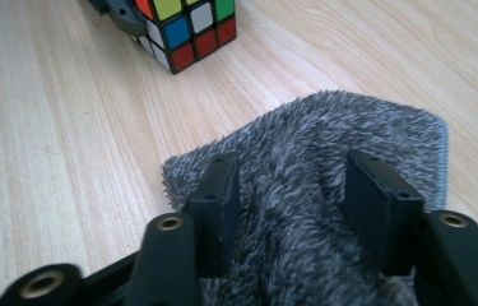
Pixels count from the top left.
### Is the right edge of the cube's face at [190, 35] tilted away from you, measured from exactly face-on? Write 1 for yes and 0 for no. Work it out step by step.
Normal (right, down, forward): [0.65, 0.63, -0.43]
Result: 1

